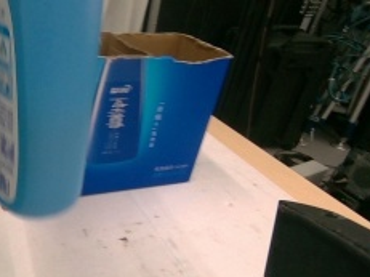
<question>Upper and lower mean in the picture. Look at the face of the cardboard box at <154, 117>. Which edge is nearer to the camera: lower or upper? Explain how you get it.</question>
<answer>Normal (right, down, forward): (0.50, 0.49, -0.71)
Result: upper</answer>
